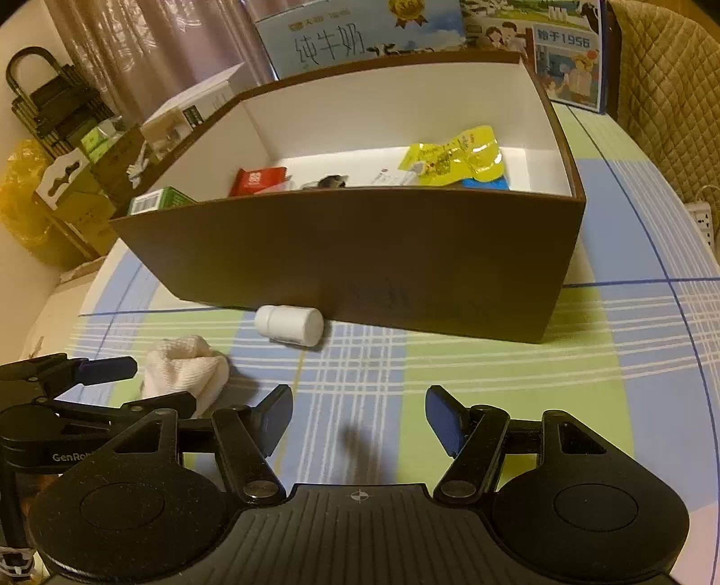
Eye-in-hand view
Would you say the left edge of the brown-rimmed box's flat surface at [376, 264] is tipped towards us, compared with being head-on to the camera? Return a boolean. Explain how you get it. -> Normal (right, down, forward): x=-0.28, y=0.80, z=-0.52
Result: false
